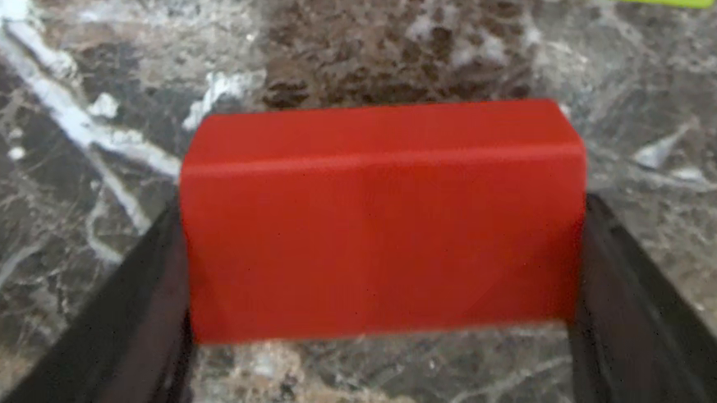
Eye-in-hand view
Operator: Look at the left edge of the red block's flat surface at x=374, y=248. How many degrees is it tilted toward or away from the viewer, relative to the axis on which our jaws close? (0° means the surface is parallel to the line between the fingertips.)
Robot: toward by 2°
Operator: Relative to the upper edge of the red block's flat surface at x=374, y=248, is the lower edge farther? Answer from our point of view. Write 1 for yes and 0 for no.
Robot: 1
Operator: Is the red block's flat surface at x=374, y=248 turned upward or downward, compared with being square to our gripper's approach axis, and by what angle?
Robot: up by 18°
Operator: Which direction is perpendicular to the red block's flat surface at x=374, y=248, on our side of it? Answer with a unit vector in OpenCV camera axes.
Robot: [-0.01, 0.57, -0.82]
